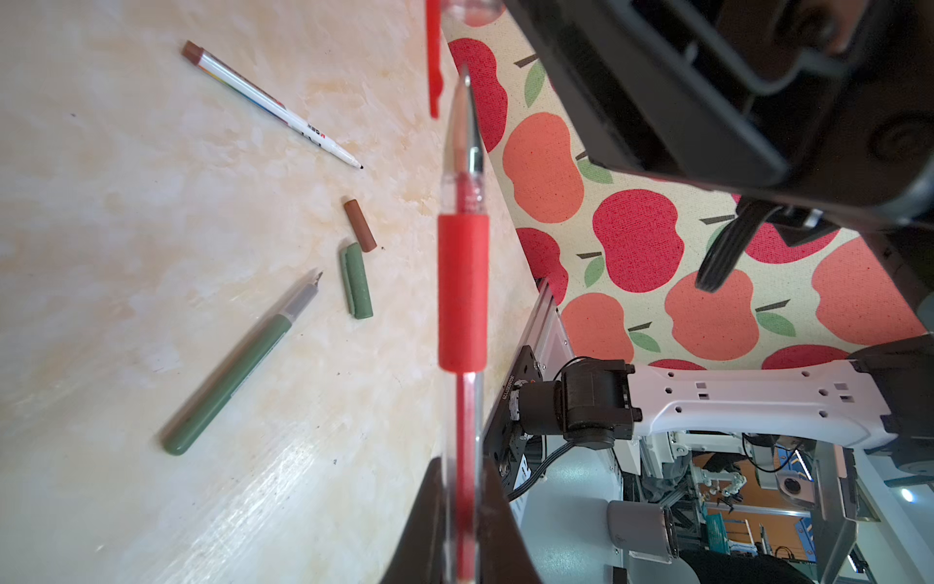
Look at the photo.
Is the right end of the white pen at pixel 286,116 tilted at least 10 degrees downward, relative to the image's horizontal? Yes.
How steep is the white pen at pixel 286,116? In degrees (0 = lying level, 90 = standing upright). 2 degrees.
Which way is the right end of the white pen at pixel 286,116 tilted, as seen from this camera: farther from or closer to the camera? Farther from the camera.
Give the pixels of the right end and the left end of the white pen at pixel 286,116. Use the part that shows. 362,168 and 184,46
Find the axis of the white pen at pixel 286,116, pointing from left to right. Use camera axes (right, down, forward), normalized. x=0.53, y=0.23, z=0.82
